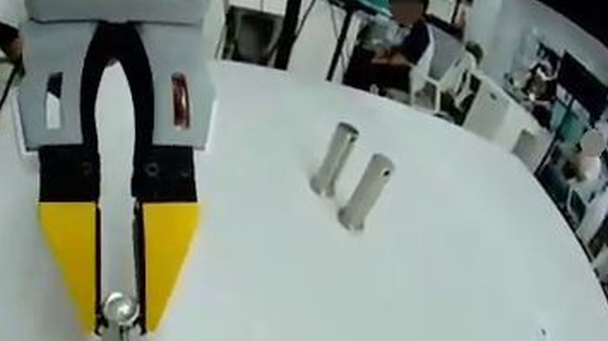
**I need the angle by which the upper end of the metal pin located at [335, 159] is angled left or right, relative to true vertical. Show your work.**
Ends: upper [350, 124]; lower [318, 194]
Axis, lower to upper (right, down, forward): (0.37, -0.79, -0.49)
Up: (0.36, -0.79, -0.49)
Result: 1° right

